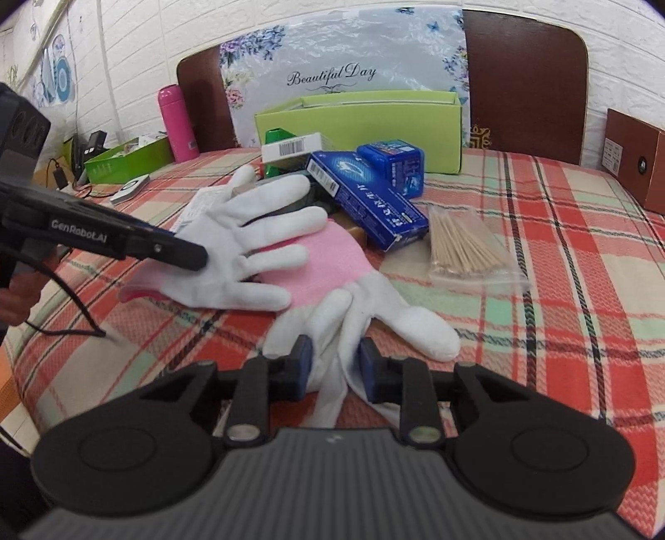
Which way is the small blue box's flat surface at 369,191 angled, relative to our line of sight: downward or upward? Upward.
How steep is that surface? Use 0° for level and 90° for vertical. 27°.
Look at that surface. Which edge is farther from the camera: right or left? The right edge.
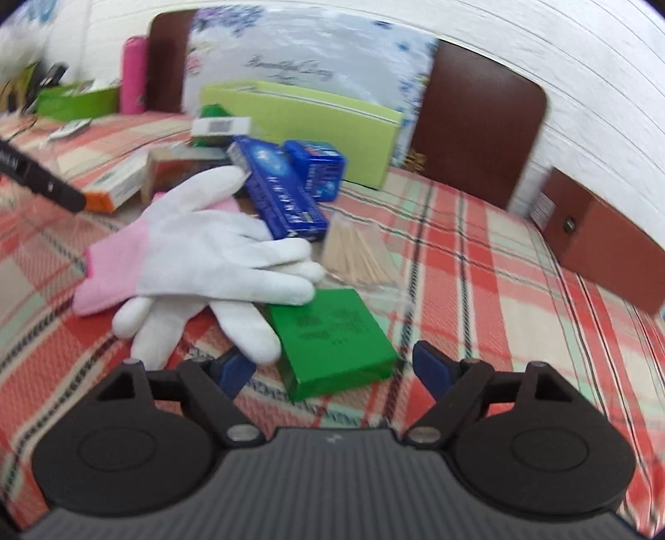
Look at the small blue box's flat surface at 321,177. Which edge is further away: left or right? The right edge.
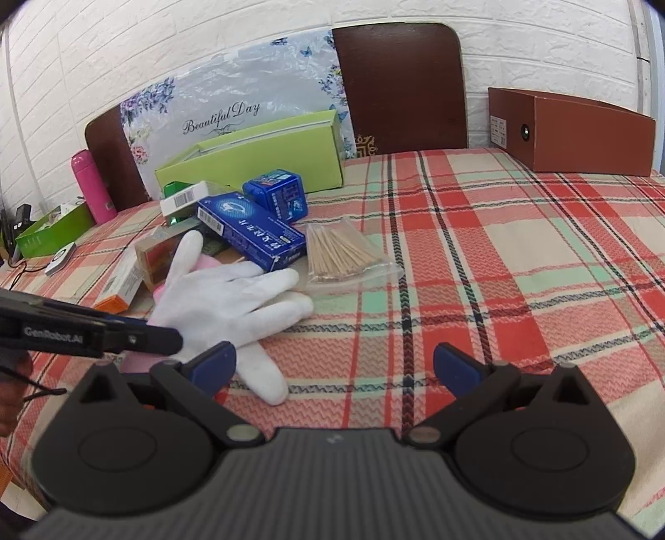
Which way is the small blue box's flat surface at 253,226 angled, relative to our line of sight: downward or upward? Upward.
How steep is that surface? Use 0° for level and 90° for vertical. 29°.
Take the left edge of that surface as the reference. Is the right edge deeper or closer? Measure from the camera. Deeper.
